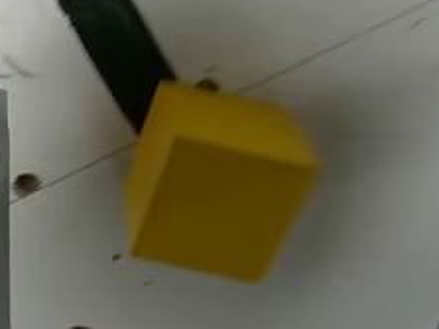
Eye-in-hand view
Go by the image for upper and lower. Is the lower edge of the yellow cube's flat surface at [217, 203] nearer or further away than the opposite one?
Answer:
Further away
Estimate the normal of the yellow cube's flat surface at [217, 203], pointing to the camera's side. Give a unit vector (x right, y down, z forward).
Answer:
[0.11, 0.47, -0.88]
